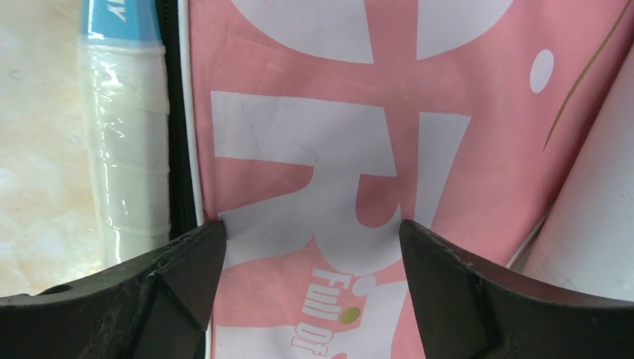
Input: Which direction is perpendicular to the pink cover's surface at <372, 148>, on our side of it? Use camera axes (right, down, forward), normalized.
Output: x=0.11, y=0.39, z=-0.91
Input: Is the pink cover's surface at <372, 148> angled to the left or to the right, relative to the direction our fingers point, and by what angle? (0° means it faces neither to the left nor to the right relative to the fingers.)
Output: right by 7°
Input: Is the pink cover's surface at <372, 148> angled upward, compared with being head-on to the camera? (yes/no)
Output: no
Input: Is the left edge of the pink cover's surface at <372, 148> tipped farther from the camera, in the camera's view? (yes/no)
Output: no
